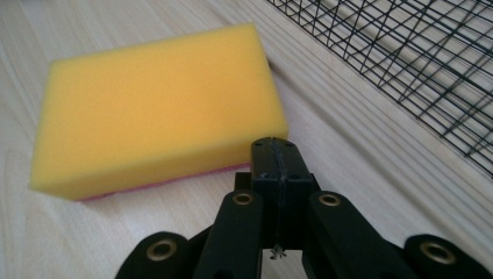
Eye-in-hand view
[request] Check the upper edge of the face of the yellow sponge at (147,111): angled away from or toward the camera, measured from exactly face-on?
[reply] Away.
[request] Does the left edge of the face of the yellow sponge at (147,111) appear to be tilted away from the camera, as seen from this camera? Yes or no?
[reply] Yes.
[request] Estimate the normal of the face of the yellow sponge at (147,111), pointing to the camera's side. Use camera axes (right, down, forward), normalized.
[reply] x=-0.07, y=-0.43, z=-0.90
